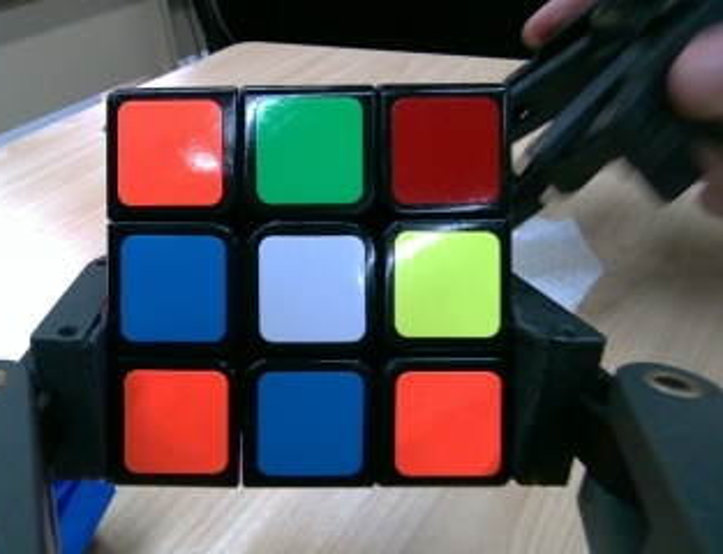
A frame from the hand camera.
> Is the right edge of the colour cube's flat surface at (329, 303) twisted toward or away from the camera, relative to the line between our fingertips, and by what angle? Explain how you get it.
Normal (right, down, forward): [0.19, 0.02, -0.98]
Line between the fingertips: [0.97, 0.00, 0.24]
Result: 3 degrees toward the camera
